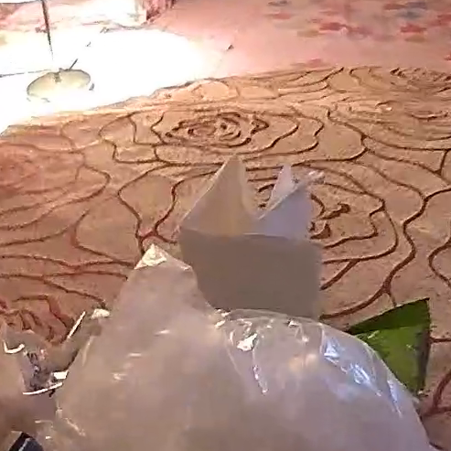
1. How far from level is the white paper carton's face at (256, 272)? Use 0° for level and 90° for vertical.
85°
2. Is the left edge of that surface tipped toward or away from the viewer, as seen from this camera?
Away
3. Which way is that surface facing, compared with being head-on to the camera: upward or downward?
Down
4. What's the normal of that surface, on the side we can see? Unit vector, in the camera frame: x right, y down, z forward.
[-0.24, 0.52, -0.82]
